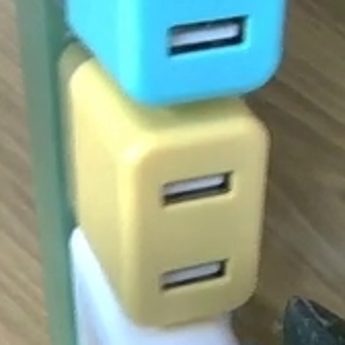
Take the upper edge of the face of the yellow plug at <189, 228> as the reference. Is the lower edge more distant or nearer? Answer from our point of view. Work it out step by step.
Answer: Normal (right, down, forward): x=0.27, y=0.46, z=-0.84
Result: More distant
